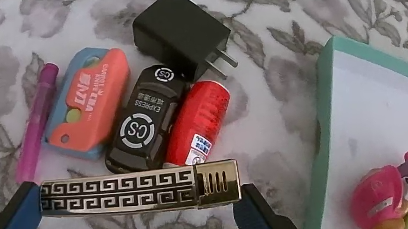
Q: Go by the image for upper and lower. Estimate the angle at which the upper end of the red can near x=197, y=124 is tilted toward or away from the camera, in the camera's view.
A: Away by 18°.
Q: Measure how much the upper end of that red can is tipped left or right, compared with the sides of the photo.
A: Right by 22°.
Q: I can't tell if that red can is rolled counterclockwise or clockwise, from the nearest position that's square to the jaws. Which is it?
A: Clockwise.
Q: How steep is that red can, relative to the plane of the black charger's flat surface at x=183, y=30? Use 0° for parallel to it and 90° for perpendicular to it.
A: 1°.
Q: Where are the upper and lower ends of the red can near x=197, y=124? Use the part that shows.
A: x=214, y=81 and x=178, y=168
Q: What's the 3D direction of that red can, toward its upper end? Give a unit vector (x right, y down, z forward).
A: [0.35, -0.87, 0.34]
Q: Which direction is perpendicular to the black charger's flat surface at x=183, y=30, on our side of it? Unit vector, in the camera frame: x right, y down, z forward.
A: [0.19, -0.31, -0.93]
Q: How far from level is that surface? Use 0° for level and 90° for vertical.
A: 7°.
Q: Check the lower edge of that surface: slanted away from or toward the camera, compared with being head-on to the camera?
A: Toward.
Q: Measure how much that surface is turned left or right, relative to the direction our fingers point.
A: Left by 3°.
